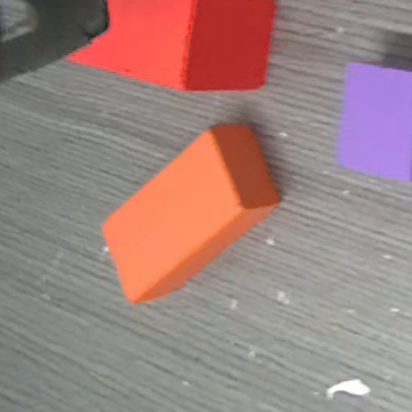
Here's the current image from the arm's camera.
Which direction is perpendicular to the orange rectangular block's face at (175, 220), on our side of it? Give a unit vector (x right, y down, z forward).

(-0.79, 0.10, -0.60)

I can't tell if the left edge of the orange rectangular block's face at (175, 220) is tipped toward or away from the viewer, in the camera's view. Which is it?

Away

